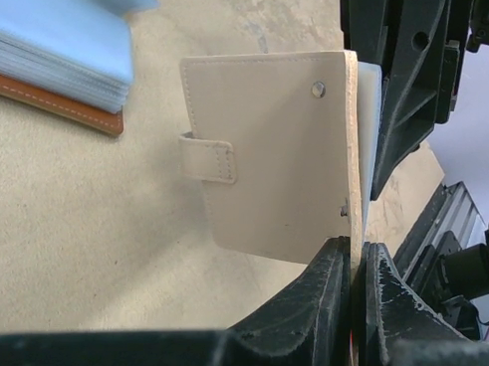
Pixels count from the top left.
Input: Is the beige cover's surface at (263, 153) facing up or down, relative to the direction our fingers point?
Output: Up.
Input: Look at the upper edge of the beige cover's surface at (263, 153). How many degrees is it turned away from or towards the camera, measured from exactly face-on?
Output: 22 deg towards.
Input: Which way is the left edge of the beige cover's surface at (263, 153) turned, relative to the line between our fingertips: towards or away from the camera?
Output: Away.
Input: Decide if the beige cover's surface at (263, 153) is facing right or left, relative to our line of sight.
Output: Left.
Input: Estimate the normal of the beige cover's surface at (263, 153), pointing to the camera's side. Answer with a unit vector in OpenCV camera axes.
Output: (-0.58, 0.37, -0.73)
